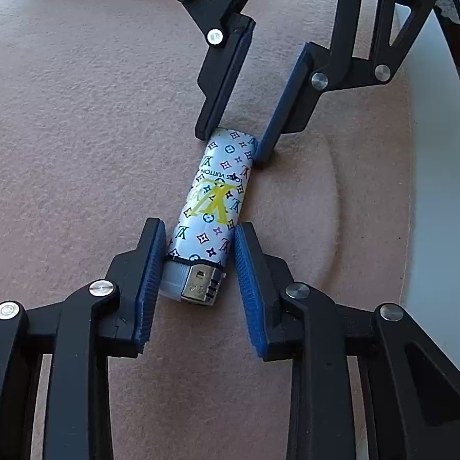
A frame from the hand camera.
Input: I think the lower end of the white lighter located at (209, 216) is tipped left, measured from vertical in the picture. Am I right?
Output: Yes
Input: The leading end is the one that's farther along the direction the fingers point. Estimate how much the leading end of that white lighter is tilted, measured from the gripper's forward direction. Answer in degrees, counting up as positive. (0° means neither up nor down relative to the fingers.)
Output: 39
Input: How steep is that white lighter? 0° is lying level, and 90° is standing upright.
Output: 1°
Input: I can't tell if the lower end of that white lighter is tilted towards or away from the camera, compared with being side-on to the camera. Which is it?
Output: Towards the camera
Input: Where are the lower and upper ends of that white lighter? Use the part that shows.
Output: (180, 301) and (236, 130)
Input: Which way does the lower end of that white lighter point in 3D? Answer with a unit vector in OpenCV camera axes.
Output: [-0.25, 0.90, -0.36]
